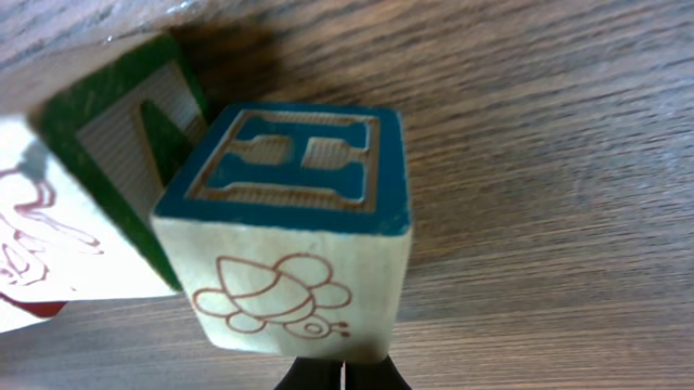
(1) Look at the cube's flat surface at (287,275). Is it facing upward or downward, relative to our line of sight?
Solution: down
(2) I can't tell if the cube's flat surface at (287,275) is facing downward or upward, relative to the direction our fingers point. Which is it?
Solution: down
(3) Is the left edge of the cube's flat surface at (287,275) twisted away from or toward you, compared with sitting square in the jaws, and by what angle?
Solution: away by 4 degrees
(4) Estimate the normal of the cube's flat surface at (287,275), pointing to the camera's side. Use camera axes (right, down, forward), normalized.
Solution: (-0.07, 0.64, -0.76)
